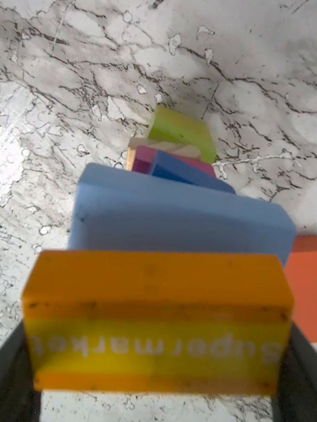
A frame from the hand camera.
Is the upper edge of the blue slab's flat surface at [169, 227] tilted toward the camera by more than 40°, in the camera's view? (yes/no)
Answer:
no
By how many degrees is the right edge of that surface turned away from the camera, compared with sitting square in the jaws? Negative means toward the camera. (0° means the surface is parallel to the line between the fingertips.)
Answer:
-1
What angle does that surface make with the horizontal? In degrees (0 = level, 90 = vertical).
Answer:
3°
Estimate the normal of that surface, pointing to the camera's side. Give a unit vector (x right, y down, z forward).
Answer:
[-0.01, 0.42, -0.91]
